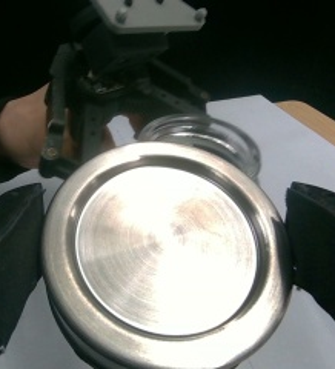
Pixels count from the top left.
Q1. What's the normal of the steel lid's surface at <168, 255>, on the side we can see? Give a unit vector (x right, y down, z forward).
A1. x=0.13, y=-0.51, z=-0.85

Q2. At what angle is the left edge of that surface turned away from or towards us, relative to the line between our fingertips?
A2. Towards us by 2°

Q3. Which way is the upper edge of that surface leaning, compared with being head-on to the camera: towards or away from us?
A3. Away from us

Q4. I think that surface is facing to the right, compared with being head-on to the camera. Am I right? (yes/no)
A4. Yes

